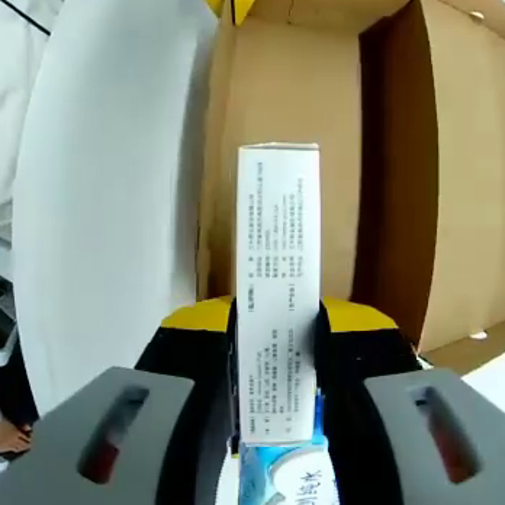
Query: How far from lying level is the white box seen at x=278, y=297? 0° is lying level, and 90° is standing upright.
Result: 4 deg
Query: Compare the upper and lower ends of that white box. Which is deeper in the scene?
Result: The lower end
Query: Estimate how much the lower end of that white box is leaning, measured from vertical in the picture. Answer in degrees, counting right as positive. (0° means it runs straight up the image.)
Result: -1
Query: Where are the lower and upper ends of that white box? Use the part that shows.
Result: x=275, y=445 and x=278, y=144
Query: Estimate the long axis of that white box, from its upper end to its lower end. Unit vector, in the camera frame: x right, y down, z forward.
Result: x=-0.01, y=1.00, z=0.10
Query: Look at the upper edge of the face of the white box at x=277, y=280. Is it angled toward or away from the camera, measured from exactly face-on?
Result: Toward
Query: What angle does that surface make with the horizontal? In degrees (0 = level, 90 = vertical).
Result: 6 deg
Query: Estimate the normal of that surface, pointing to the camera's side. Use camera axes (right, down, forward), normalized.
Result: x=-0.01, y=0.10, z=-1.00
